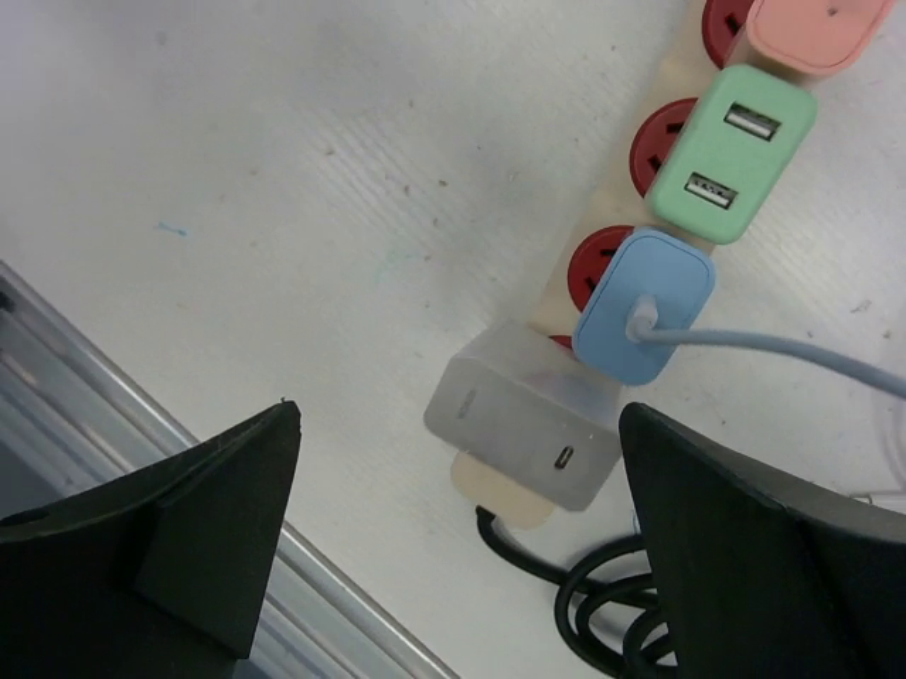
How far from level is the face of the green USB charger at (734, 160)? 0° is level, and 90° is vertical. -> 3 deg.
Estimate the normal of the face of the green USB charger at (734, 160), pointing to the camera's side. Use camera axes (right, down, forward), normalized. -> (-0.23, 0.22, -0.95)
